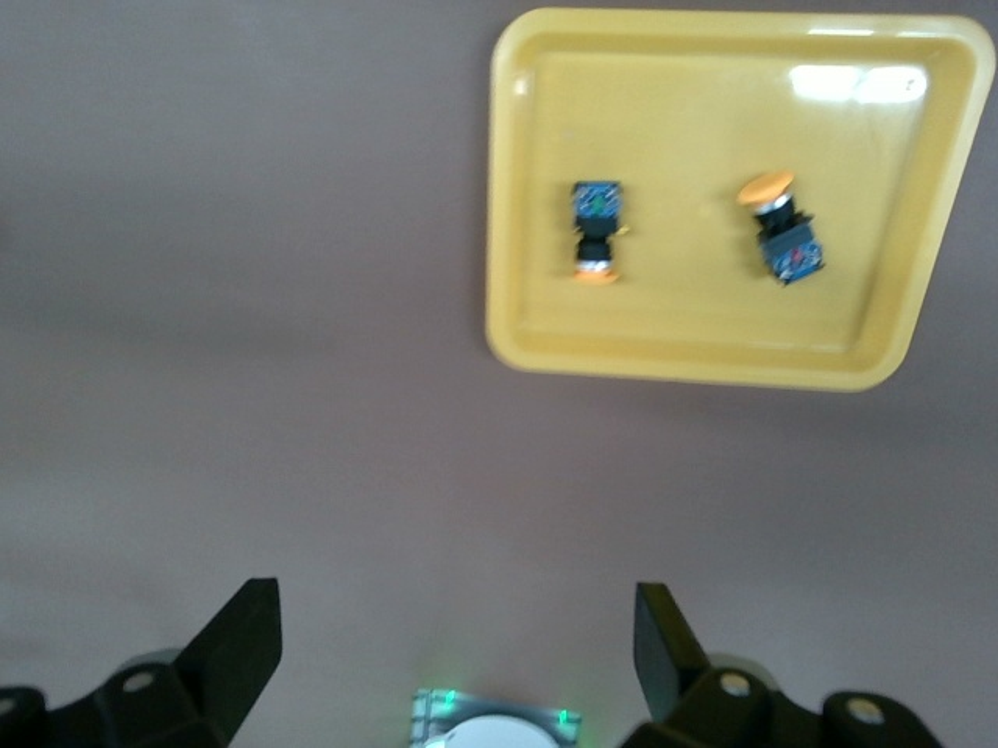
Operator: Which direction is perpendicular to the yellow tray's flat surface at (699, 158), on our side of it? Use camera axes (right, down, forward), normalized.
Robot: x=-0.10, y=0.38, z=-0.92
